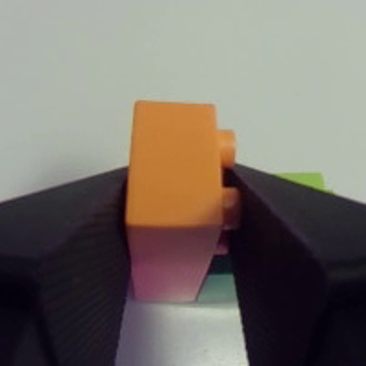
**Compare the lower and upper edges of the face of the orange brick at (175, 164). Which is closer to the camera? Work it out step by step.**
Normal (right, down, forward): x=0.11, y=-0.40, z=-0.91
Result: the lower edge

